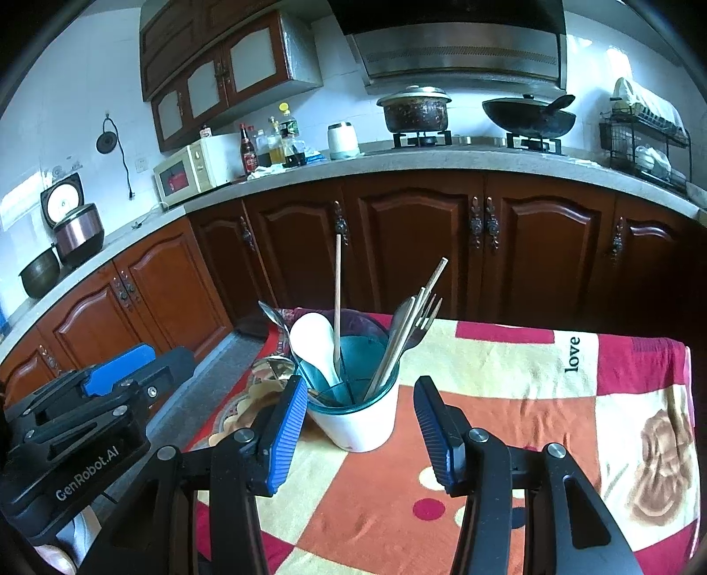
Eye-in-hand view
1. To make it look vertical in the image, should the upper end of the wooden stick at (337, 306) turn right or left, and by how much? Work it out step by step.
Ends: upper (339, 234); lower (336, 378)
Result: turn it left by 1 deg
